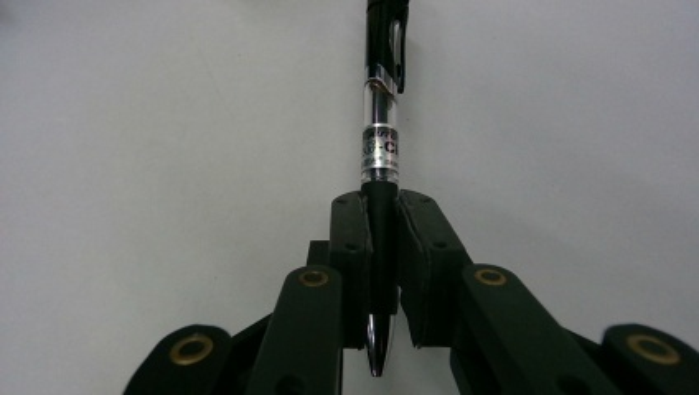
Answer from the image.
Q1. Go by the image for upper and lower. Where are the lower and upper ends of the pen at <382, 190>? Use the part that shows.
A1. <381, 376> and <383, 0>

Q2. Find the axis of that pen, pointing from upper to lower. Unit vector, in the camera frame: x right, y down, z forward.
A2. (-0.03, 0.97, -0.25)

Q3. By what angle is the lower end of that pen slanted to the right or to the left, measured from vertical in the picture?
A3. 0 deg

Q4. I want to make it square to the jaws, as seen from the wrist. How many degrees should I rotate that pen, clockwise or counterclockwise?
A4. turn it counterclockwise by 2 deg

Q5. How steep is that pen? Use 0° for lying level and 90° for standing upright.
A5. 3 deg

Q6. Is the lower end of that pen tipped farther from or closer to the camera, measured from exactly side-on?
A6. closer to the camera

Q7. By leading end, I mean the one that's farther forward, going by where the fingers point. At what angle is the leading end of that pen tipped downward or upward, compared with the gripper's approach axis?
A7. upward by 57 deg

